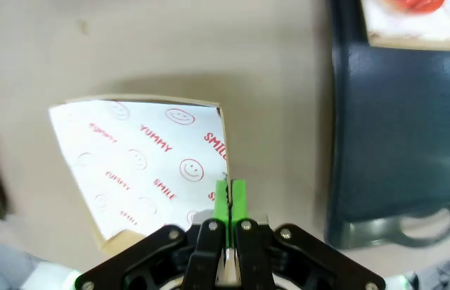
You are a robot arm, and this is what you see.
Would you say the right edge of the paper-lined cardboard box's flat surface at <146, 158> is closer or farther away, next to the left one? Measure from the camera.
closer
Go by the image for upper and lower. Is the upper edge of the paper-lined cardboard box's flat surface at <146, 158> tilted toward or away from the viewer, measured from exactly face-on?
toward
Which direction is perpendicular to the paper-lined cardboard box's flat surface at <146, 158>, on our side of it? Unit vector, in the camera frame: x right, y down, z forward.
x=-0.15, y=0.42, z=-0.90
